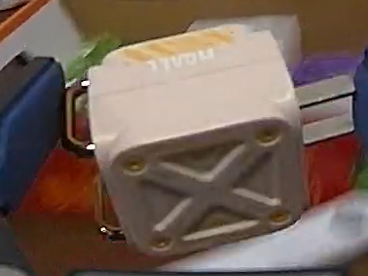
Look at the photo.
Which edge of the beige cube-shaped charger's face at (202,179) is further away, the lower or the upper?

Lower

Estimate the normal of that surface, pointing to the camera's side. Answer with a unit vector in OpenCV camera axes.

[0.11, 0.65, -0.75]

